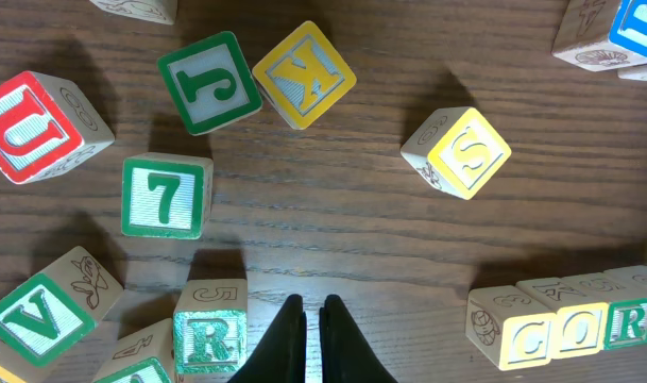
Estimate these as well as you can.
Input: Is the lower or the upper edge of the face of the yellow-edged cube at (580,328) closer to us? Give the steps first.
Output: Normal (right, down, forward): x=0.19, y=0.19, z=-0.96
Result: Upper
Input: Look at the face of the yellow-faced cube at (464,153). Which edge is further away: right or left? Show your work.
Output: Normal (right, down, forward): x=0.19, y=0.19, z=-0.96
Result: Right
